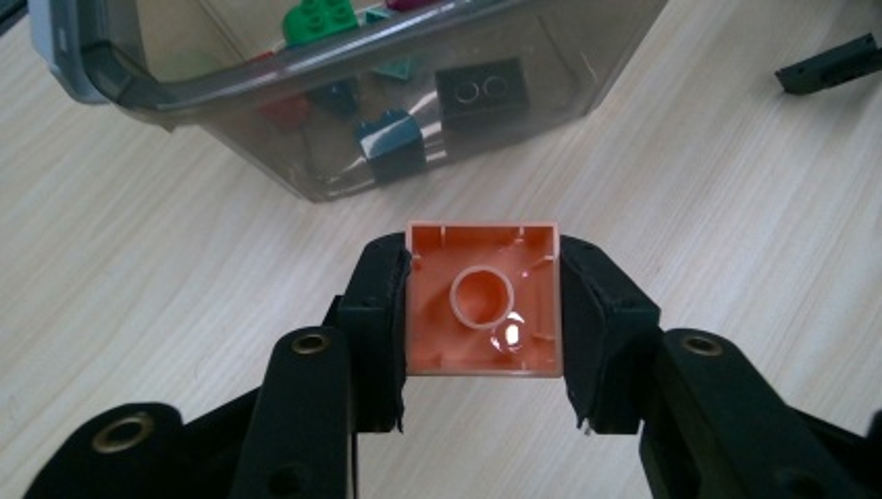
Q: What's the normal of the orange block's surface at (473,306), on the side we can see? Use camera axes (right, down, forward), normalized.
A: (-0.01, -0.29, -0.96)
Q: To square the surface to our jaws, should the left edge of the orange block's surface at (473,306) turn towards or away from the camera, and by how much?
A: 0 degrees
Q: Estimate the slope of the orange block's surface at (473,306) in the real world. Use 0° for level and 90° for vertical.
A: 4 degrees
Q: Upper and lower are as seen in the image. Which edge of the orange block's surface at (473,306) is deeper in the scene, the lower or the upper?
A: The upper edge
